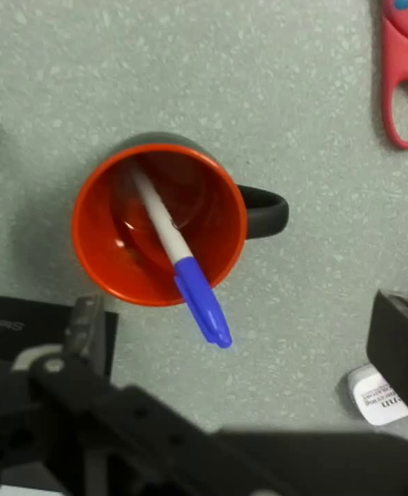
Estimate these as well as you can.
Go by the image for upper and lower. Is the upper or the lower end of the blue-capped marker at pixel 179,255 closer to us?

the lower end

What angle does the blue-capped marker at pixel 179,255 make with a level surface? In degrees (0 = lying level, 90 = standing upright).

55°

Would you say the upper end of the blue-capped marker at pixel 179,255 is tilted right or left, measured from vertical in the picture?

left

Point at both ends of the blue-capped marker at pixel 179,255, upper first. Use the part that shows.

134,164 and 224,348

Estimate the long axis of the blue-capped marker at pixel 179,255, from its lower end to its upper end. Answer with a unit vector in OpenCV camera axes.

(-0.39, -0.74, 0.54)

